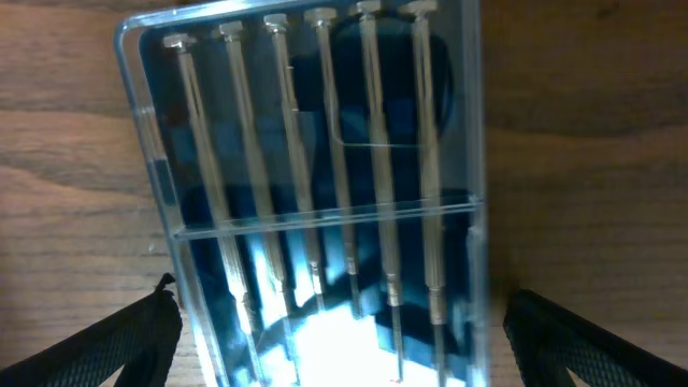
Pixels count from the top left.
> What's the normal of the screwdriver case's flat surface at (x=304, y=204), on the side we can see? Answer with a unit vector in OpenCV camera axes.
x=-0.04, y=0.24, z=-0.97
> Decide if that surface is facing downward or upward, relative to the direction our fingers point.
up
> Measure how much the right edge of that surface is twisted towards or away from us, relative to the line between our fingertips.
towards by 2 degrees
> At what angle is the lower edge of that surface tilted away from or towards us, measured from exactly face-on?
away by 16 degrees
